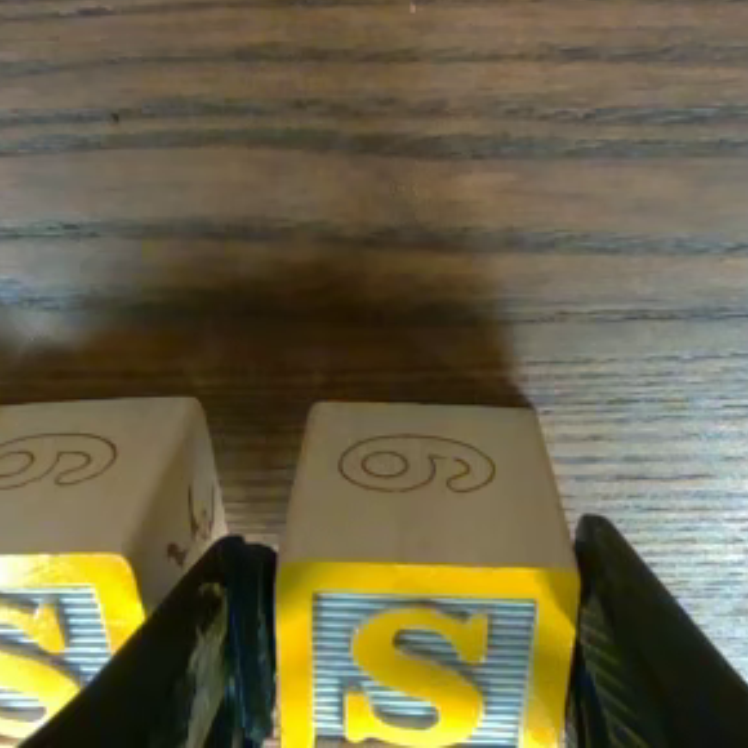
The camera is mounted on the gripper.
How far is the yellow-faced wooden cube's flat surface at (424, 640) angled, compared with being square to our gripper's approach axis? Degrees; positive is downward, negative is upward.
-7
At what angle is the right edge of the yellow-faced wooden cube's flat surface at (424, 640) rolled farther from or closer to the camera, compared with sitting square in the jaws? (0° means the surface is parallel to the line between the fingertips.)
4 degrees closer to the camera
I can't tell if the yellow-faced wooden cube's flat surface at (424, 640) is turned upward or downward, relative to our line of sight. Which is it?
Downward
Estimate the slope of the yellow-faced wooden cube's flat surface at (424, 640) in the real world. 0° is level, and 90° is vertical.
3 degrees
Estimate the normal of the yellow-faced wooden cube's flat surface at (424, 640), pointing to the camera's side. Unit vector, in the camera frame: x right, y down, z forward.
(-0.09, 0.43, -0.90)
